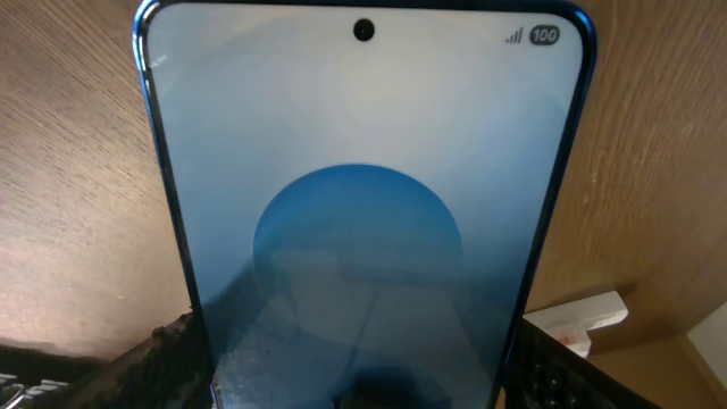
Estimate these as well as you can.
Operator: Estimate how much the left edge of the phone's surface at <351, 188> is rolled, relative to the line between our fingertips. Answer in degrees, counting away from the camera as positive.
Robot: 1
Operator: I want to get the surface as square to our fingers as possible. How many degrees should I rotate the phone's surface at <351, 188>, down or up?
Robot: turn it 1° down
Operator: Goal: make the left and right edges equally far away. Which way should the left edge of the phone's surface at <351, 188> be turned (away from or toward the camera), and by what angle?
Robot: turn it 4° toward the camera
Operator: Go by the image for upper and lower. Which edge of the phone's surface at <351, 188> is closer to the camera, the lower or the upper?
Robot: the upper edge
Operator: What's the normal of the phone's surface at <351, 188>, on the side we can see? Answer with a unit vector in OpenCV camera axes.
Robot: x=-0.03, y=0.42, z=-0.91
